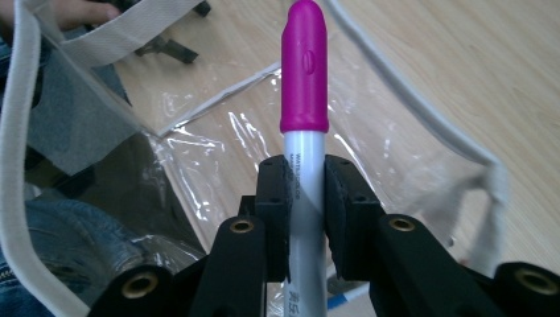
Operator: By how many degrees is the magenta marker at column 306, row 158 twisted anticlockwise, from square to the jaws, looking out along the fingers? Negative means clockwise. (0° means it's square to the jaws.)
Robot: 1
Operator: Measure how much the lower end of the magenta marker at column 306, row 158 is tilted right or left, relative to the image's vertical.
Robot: right by 1 degree
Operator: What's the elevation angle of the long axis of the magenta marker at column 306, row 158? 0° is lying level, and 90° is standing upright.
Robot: 13 degrees
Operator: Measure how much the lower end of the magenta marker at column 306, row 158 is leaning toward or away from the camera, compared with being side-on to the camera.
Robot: toward by 7 degrees
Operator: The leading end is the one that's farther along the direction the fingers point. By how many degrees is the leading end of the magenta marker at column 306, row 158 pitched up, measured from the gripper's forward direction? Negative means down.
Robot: 67
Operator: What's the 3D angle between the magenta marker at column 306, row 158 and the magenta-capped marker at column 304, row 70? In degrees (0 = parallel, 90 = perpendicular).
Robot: 3 degrees
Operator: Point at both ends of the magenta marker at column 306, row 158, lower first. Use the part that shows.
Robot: column 309, row 316 and column 303, row 0
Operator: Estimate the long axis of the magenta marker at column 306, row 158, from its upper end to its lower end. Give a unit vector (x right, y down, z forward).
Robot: [0.01, 1.00, -0.09]
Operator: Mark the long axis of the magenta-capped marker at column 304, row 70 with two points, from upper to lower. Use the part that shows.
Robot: column 306, row 0 and column 301, row 133
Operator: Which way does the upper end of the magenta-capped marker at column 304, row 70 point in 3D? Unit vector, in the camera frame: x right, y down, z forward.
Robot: [0.04, -1.00, 0.06]
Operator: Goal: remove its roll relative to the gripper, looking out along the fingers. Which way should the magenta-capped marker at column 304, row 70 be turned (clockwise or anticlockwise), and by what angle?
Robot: turn it anticlockwise by 2 degrees
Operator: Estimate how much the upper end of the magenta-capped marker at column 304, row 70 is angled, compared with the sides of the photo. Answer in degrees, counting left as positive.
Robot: -2
